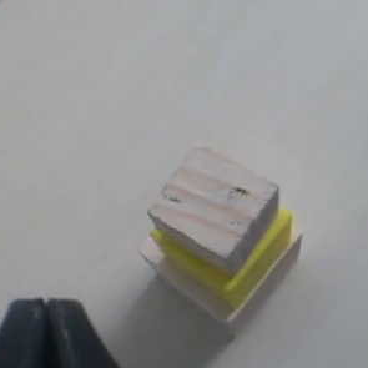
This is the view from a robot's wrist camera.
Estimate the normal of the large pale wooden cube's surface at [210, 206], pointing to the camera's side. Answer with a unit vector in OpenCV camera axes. (-0.19, -0.31, -0.93)
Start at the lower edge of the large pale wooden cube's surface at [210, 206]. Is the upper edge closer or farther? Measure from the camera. Farther
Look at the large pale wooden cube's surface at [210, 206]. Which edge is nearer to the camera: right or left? The right edge
